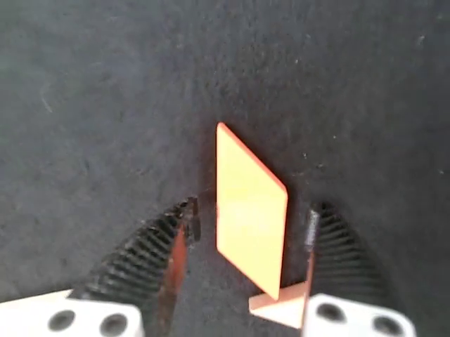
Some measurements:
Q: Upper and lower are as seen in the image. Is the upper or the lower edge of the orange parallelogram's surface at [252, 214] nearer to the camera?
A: upper
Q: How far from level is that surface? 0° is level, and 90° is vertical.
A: 5°
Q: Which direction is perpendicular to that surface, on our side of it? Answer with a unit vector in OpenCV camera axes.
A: (-0.17, 0.36, -0.92)
